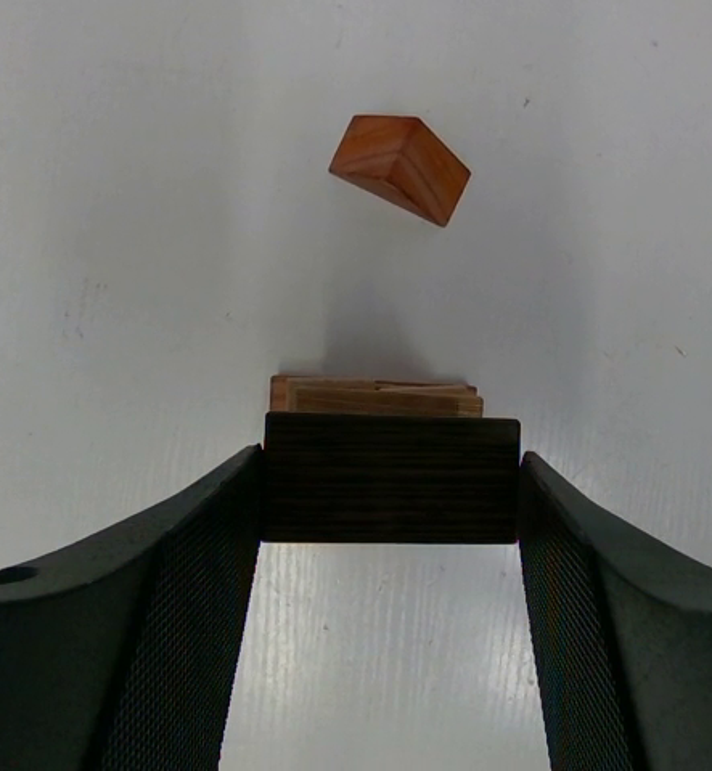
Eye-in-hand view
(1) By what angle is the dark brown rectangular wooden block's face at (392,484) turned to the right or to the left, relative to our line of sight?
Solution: right by 5 degrees
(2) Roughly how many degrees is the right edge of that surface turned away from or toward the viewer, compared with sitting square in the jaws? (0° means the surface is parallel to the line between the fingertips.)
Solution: away by 7 degrees
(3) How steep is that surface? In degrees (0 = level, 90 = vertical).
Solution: 4 degrees
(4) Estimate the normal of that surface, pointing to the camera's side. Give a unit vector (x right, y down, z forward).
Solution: (0.03, -0.03, -1.00)
